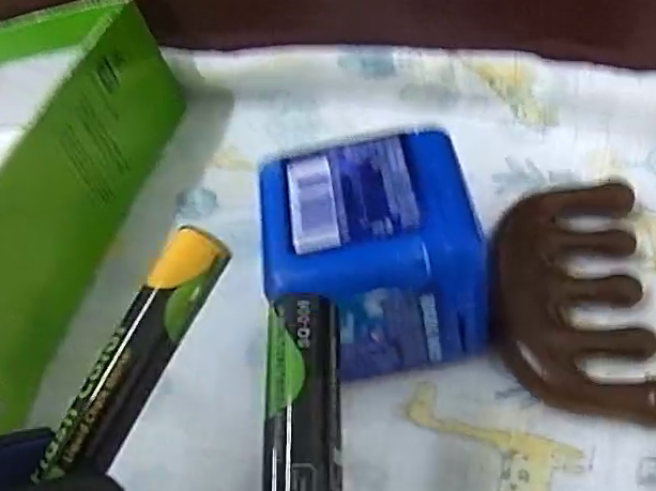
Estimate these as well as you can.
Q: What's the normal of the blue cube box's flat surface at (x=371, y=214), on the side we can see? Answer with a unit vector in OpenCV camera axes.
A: [-0.13, -0.62, -0.77]
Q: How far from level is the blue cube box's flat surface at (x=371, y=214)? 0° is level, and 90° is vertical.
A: 5 degrees.
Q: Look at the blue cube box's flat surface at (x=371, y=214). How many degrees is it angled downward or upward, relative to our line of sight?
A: 41 degrees upward.
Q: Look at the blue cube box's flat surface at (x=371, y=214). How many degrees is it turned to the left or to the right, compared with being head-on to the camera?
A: 6 degrees to the left.
